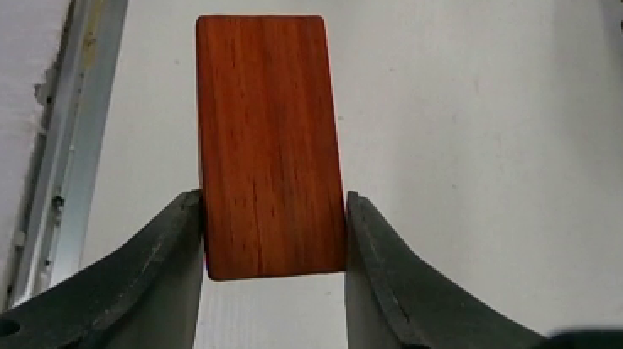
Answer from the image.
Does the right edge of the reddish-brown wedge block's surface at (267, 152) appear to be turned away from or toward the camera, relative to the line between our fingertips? away from the camera
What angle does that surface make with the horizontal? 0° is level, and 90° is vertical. 14 degrees
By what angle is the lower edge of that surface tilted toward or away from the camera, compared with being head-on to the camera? toward the camera by 17 degrees
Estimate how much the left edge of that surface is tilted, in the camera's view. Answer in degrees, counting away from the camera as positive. -6
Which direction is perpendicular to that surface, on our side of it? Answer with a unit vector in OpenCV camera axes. x=0.17, y=-0.26, z=-0.95
